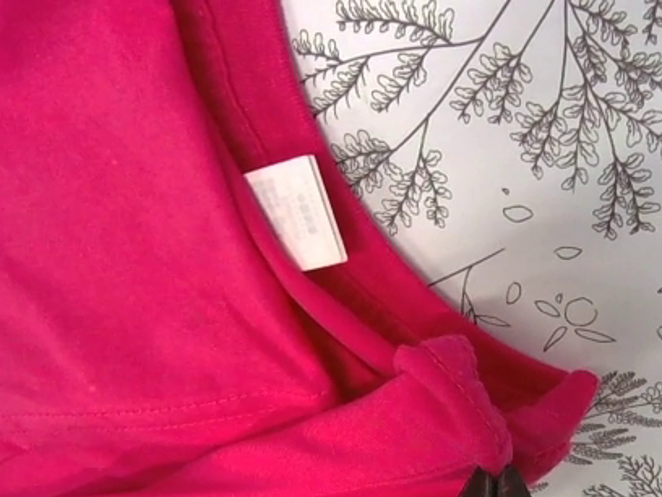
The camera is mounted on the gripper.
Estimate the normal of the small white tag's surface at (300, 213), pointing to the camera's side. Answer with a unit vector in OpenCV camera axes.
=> (-0.48, 0.28, -0.83)
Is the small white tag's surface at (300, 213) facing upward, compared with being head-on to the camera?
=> nope
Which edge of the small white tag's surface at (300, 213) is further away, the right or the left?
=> left
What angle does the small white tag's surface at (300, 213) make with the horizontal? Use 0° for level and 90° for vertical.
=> 4 degrees
